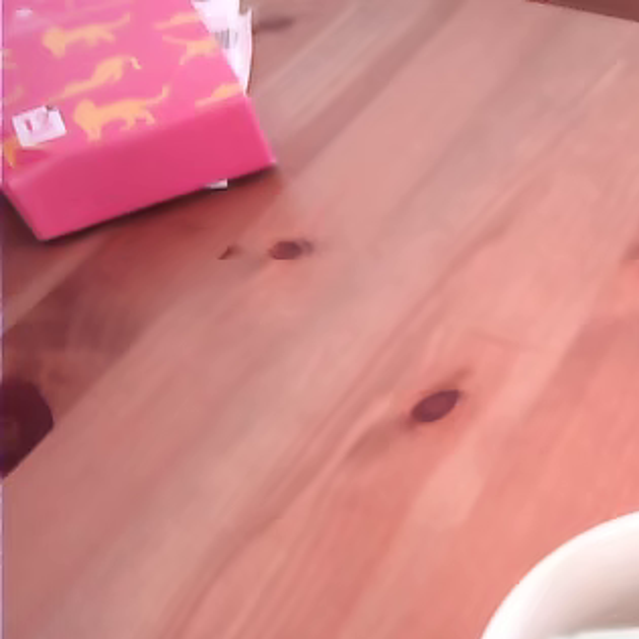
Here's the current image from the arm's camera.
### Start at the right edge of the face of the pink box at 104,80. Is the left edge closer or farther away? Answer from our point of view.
farther away

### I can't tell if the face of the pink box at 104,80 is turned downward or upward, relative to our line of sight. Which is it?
up

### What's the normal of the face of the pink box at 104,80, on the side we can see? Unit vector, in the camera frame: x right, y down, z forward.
[-0.25, -0.70, -0.67]

